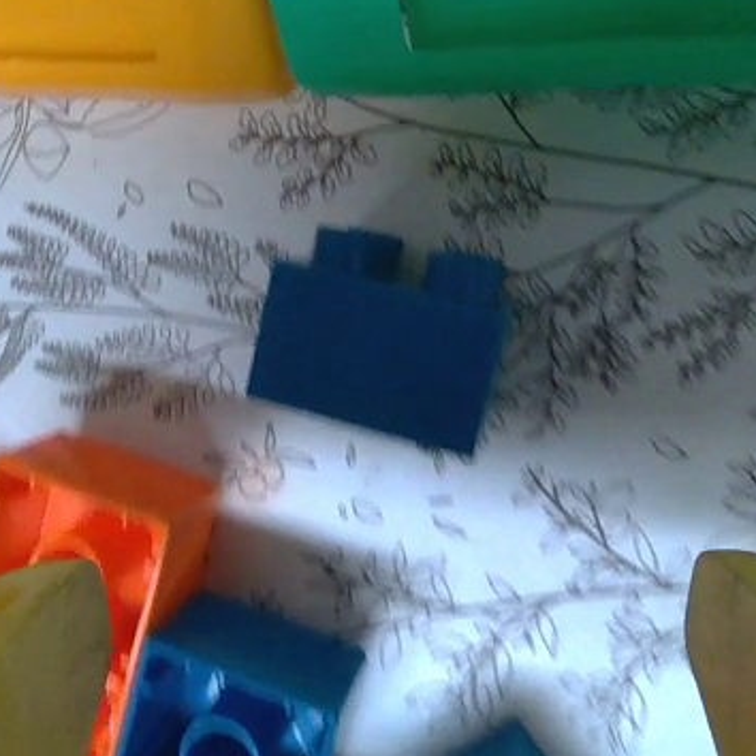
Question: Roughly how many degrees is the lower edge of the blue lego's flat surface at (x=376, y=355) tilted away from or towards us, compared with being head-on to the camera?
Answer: 7 deg away

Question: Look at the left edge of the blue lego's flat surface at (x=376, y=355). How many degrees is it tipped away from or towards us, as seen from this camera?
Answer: 13 deg away

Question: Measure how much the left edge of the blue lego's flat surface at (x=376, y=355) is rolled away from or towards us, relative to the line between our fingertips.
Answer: 12 deg away

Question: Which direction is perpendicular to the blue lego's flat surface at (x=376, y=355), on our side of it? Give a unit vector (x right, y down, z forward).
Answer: x=-0.21, y=0.15, z=-0.97

